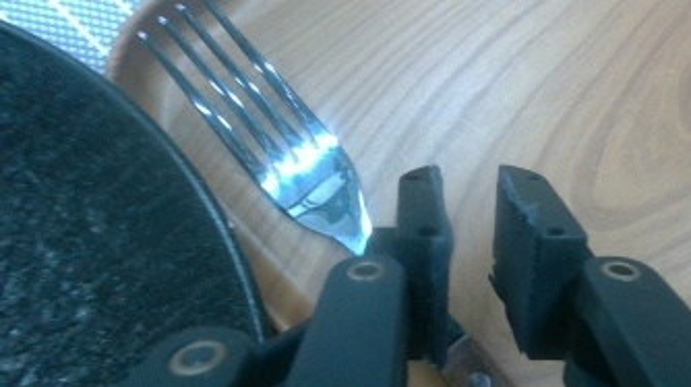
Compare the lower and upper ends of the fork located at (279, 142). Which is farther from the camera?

the upper end

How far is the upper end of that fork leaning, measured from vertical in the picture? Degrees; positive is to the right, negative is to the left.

-39

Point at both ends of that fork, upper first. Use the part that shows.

(170, 9) and (365, 248)

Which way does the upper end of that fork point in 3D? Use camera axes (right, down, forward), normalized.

[-0.61, -0.75, 0.25]

